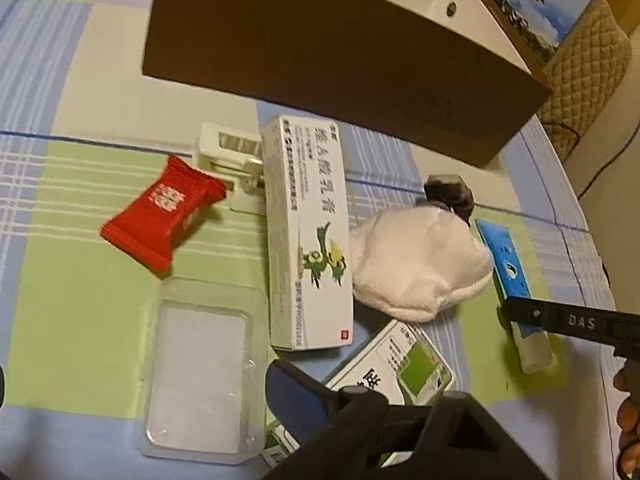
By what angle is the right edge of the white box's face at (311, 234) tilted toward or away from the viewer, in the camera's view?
29 deg away from the viewer
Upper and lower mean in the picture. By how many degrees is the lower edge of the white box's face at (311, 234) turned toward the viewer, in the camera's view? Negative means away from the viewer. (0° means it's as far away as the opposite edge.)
11
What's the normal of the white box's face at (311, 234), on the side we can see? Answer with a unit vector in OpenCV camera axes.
x=0.49, y=-0.15, z=-0.86
